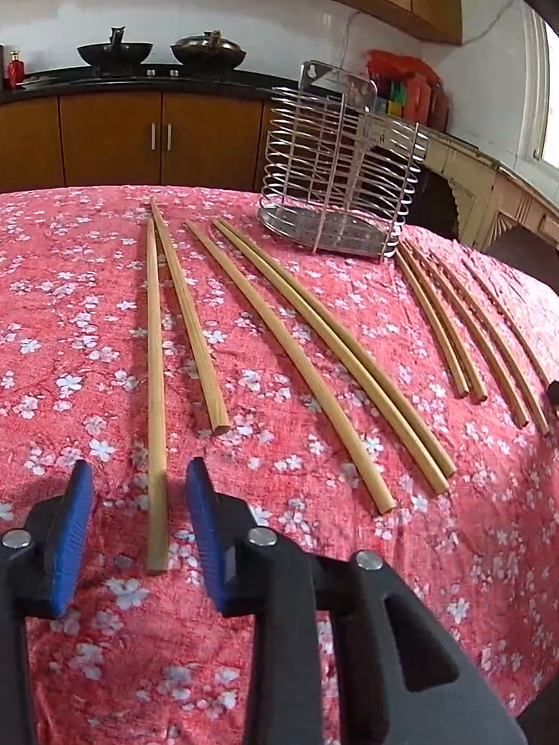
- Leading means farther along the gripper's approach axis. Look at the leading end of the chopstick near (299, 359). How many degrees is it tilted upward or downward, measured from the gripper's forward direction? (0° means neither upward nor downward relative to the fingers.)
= 32° up
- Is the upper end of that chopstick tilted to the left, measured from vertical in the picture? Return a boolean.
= true
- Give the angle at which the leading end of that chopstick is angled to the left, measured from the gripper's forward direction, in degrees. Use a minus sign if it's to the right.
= 15
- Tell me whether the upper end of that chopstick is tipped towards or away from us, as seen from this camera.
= away
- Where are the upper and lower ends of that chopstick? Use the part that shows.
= (188, 220) and (389, 511)
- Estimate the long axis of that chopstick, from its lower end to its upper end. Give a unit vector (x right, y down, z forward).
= [-0.46, -0.71, 0.54]
